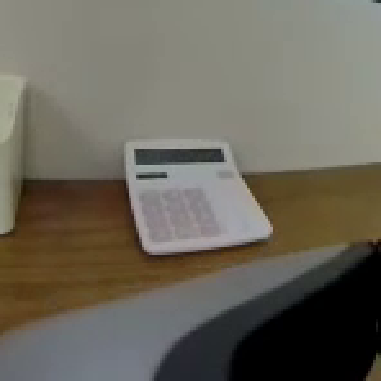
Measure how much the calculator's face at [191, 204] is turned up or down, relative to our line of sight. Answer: up by 49 degrees
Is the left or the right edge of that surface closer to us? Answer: the left edge
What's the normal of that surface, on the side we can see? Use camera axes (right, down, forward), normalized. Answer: x=0.12, y=-0.76, z=-0.63
